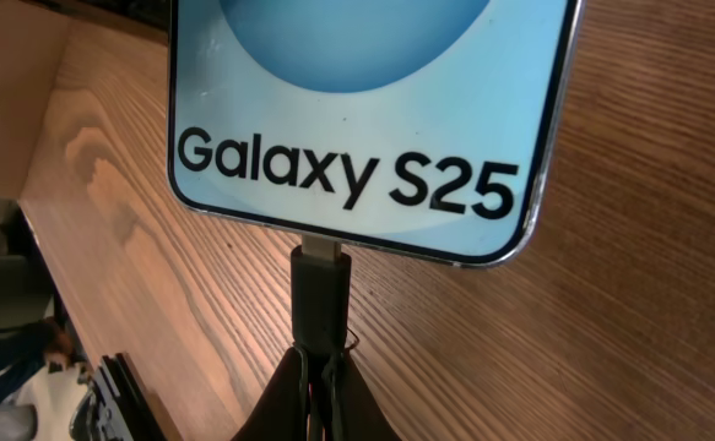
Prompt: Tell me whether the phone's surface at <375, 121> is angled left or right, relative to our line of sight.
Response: left

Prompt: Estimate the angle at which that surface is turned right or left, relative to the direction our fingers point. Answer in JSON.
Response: {"direction": "left", "degrees": 23}

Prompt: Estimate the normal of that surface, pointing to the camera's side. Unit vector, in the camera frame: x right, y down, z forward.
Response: (-0.29, 0.18, -0.94)

